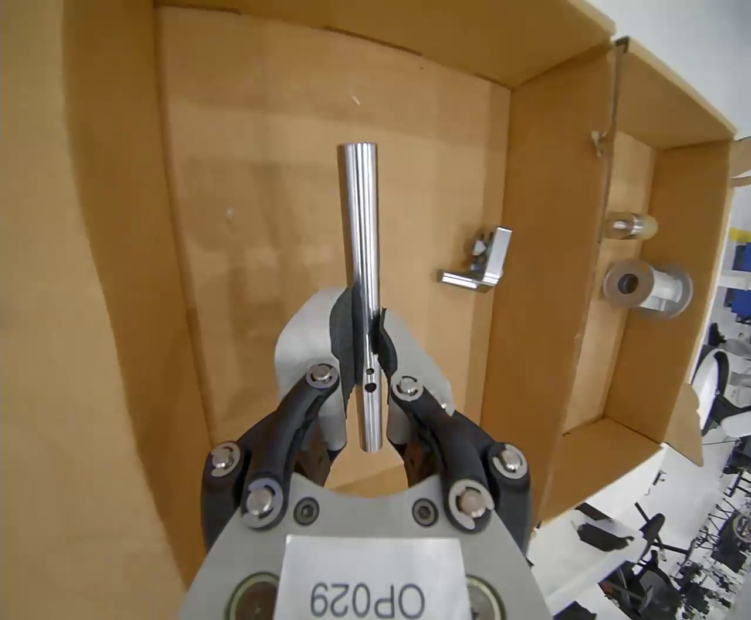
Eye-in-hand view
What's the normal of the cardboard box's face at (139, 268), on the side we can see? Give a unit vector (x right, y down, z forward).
[0.96, -0.07, 0.28]

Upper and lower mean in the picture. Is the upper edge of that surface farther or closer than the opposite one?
Farther

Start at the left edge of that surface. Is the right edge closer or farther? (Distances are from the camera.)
Farther

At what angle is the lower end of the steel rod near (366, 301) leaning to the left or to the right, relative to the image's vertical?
3 degrees to the right

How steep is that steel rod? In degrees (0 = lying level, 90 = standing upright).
7 degrees

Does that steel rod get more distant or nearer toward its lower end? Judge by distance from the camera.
More distant

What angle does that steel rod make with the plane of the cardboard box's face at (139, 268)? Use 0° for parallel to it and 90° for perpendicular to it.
5 degrees

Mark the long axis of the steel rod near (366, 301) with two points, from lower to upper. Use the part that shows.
(375, 452) and (357, 142)

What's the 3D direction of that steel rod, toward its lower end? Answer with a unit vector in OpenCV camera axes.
[0.04, 0.92, 0.39]

